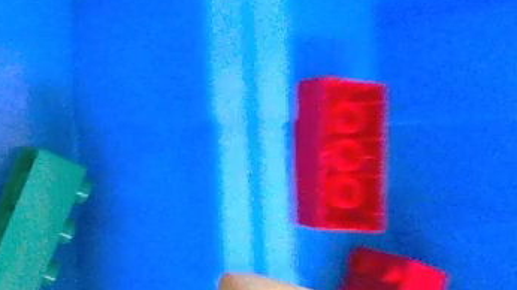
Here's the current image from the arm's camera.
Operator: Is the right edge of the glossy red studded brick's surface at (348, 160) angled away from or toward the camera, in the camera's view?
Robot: Away from the camera
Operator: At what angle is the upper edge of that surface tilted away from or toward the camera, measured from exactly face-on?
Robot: 2 degrees toward the camera
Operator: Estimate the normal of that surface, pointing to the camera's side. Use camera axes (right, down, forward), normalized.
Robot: (0.36, 0.02, -0.93)
